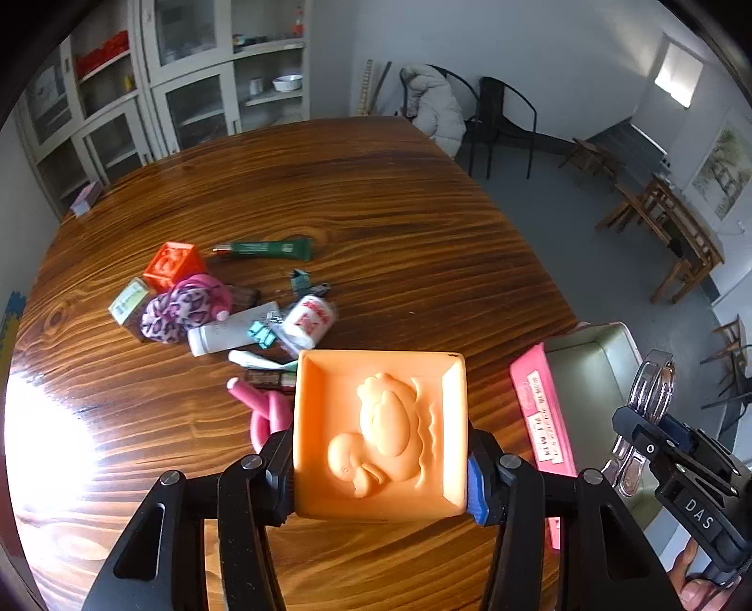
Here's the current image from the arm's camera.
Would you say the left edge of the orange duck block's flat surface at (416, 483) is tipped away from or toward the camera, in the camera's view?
toward
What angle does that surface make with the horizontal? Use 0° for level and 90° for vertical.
9°
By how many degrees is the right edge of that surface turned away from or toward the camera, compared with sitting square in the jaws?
away by 5°
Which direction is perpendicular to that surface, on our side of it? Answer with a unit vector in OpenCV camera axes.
[0.09, -0.41, -0.91]
